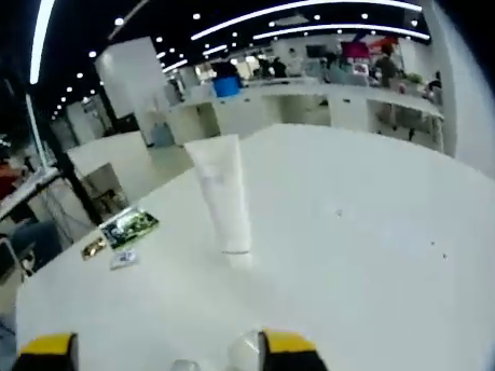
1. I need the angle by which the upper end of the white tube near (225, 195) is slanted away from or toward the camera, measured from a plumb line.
3 deg away from the camera
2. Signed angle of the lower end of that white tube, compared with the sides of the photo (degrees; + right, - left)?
12
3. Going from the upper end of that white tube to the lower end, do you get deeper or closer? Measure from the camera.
Deeper
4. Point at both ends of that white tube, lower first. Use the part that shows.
(237, 254) and (211, 136)
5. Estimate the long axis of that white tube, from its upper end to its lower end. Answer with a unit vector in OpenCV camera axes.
x=0.15, y=0.90, z=0.40
